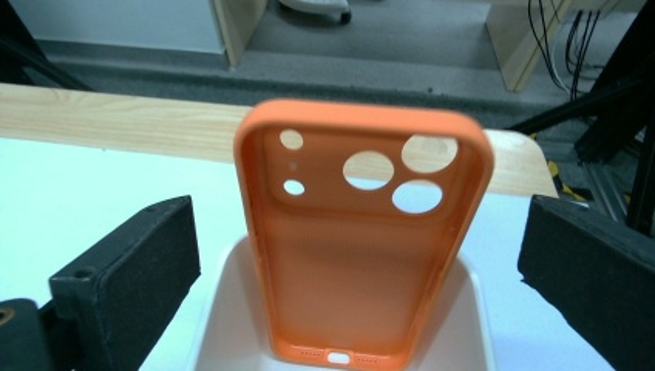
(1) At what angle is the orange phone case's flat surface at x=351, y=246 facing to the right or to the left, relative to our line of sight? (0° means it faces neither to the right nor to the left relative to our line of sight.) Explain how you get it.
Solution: Normal (right, down, forward): (-0.12, 0.63, -0.77)
Result: To the left by 6 deg.
